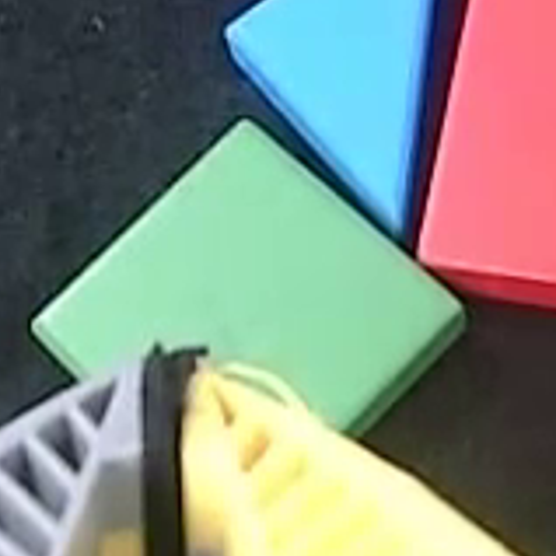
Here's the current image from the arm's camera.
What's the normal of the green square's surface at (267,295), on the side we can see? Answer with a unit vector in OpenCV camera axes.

(-0.18, -0.31, -0.93)

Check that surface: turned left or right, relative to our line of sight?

left

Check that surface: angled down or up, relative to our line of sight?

up

